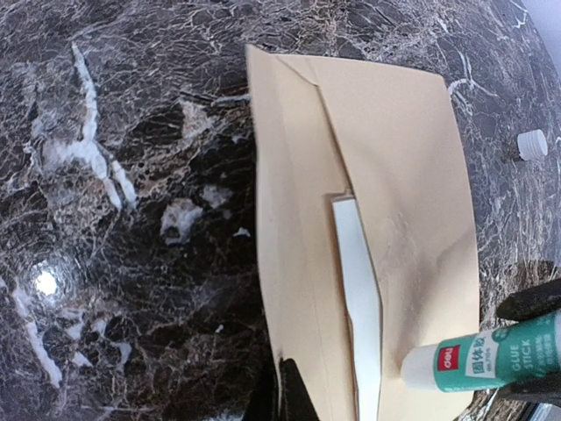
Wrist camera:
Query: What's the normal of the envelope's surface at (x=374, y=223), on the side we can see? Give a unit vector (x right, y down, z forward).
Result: [0.38, -0.09, -0.92]
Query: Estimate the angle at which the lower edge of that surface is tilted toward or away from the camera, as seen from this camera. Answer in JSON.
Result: {"direction": "toward", "degrees": 4}
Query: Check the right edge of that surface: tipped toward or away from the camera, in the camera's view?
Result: away
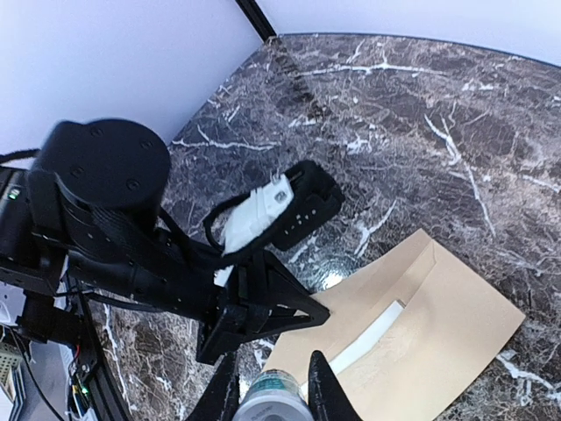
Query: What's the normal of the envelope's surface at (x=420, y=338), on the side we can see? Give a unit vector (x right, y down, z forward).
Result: [-0.44, -0.48, -0.76]
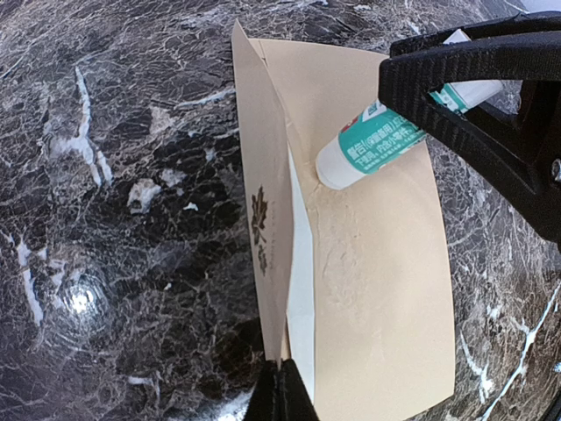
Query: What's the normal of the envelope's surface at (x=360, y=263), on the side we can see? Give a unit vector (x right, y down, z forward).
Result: [0.27, -0.18, -0.95]
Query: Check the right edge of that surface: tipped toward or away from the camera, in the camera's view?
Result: away
